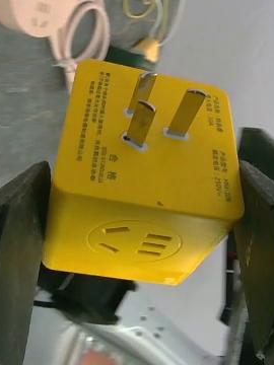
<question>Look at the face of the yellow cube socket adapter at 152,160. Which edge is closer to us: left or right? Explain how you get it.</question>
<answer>Normal (right, down, forward): (0.24, -0.49, -0.84)
Result: left</answer>
